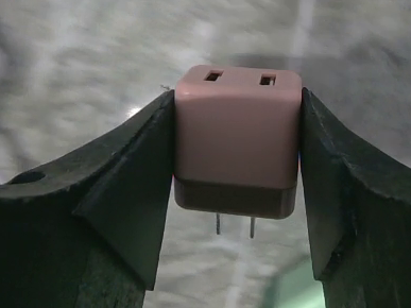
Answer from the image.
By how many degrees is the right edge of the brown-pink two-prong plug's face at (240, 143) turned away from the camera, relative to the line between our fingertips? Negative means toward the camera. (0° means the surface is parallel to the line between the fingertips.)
-4

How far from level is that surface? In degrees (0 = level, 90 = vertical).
7 degrees

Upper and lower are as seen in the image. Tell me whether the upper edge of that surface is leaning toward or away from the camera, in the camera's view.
toward

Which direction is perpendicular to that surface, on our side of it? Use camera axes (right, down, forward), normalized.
(-0.19, 0.41, -0.89)

